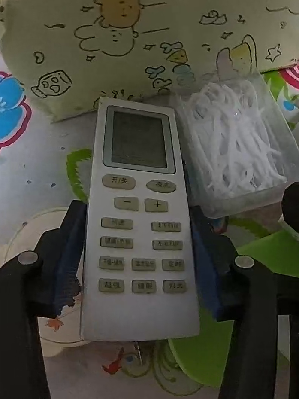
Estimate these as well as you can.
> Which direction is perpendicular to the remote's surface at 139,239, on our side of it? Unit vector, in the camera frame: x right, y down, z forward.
(0.22, -0.45, -0.87)
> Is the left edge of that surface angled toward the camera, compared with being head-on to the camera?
Yes
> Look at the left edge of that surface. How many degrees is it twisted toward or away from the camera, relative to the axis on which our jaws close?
Toward the camera by 9°
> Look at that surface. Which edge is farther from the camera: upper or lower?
The upper edge
